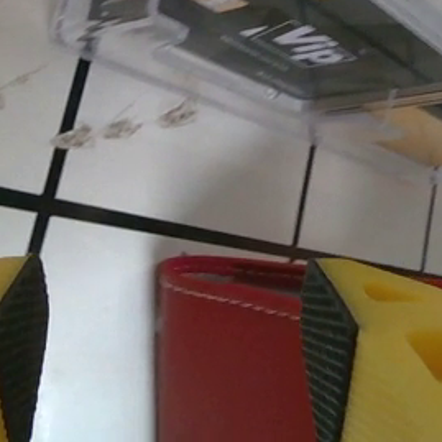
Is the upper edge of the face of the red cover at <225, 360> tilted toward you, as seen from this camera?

yes

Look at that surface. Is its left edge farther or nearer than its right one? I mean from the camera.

farther

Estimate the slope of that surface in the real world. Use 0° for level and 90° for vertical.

86 degrees

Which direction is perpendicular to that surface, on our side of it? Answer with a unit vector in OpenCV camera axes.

[-0.61, 0.21, -0.77]

